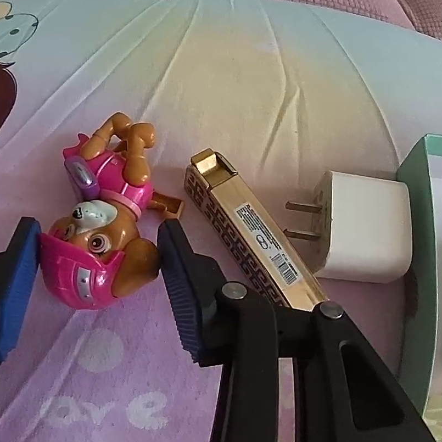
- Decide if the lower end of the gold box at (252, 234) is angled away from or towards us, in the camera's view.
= Towards us
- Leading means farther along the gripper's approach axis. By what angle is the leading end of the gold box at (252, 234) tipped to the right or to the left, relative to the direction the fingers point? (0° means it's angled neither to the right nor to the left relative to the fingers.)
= 28 degrees to the left
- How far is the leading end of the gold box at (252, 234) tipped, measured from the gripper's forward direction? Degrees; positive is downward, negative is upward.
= -31
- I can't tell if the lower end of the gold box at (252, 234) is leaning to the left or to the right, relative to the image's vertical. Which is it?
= To the right
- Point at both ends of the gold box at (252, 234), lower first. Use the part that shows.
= (309, 313) and (191, 157)
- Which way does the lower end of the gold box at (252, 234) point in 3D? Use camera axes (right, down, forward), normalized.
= (0.58, 0.77, -0.27)
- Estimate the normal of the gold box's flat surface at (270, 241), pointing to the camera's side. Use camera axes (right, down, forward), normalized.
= (0.16, -0.39, -0.90)
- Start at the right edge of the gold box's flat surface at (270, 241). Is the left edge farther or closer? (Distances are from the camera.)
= Closer
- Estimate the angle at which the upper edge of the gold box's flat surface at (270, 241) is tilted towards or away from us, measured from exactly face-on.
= 21 degrees away from us
